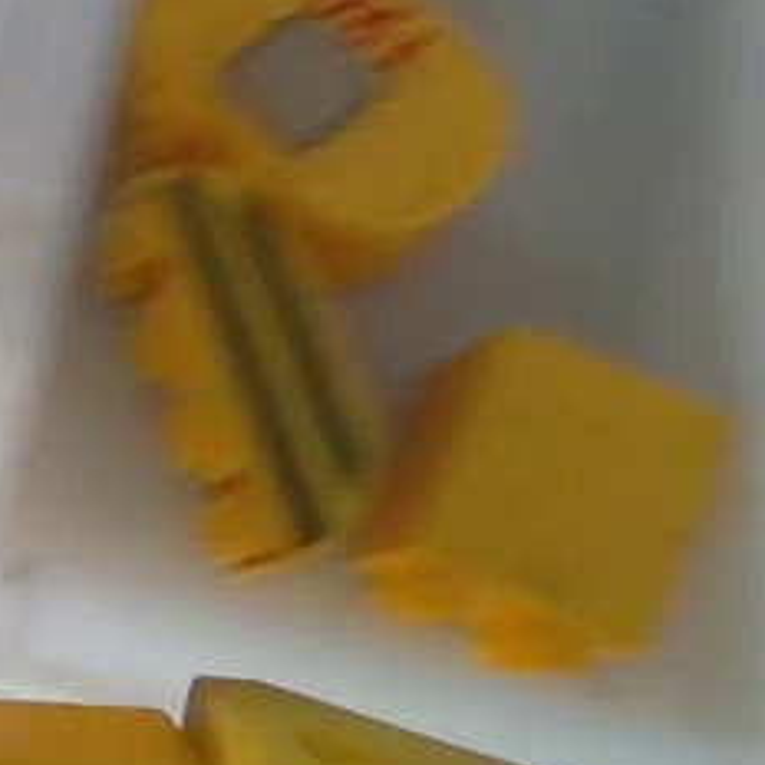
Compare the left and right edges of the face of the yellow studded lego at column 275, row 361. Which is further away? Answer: the right edge
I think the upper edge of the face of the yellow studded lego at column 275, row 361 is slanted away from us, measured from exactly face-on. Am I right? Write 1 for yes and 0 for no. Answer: 1
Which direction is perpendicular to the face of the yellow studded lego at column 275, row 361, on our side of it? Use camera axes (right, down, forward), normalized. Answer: x=0.25, y=-0.18, z=-0.95
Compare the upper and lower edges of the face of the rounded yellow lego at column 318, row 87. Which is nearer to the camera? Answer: the lower edge
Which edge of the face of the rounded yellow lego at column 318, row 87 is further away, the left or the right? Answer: the right edge
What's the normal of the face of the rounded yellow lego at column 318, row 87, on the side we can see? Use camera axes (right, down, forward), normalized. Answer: x=0.28, y=-0.22, z=-0.93
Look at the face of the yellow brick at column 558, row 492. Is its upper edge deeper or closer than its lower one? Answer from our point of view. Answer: deeper
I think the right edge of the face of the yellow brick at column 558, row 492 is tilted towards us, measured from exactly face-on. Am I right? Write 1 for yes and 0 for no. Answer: 0
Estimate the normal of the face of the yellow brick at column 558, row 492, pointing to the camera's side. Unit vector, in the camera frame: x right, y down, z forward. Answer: x=0.30, y=-0.20, z=-0.93
